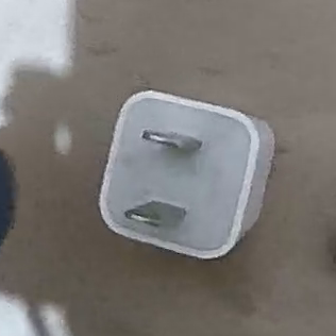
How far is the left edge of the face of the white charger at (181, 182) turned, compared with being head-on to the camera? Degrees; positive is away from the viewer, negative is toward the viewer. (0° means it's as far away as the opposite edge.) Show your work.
Normal (right, down, forward): [-0.24, 0.06, -0.97]
Result: 13
